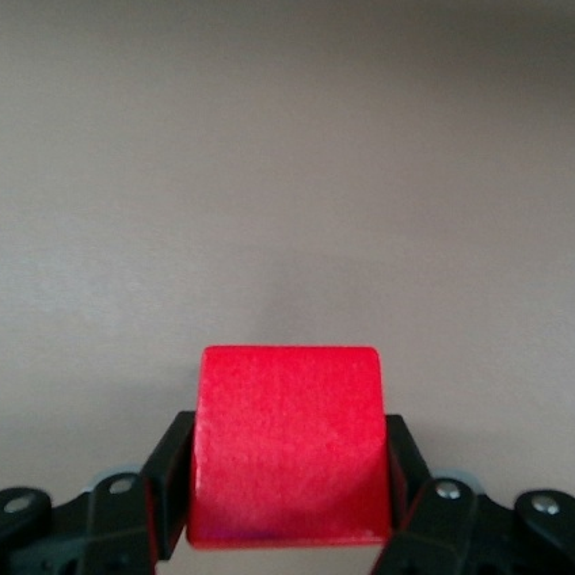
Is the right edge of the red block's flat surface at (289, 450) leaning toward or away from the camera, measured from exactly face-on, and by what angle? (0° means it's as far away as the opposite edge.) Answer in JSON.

{"direction": "away", "degrees": 1}

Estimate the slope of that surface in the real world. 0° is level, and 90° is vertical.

12°

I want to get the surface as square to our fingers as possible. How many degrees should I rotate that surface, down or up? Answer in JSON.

{"turn": "down", "degrees": 32}

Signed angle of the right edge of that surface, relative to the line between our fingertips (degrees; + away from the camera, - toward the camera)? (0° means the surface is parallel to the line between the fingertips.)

5

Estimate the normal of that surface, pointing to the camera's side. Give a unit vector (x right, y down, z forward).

[0.02, -0.37, -0.93]

